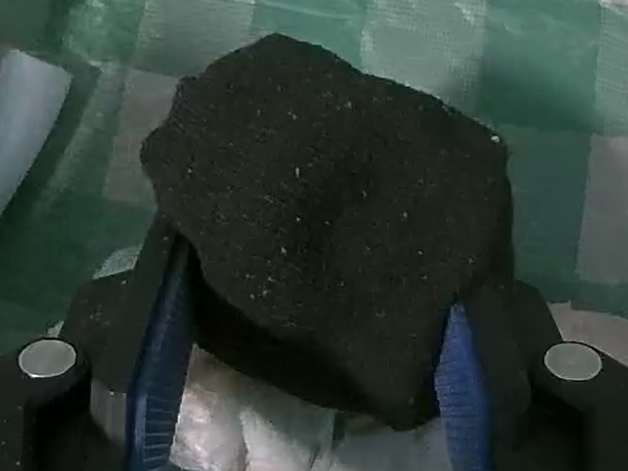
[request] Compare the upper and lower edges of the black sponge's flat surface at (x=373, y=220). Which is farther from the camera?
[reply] upper
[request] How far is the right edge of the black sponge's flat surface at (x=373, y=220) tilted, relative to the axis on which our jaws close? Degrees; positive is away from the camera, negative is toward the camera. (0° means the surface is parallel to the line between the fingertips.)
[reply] -5
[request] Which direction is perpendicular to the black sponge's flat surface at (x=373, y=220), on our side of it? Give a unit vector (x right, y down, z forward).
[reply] [-0.07, -0.19, -0.98]
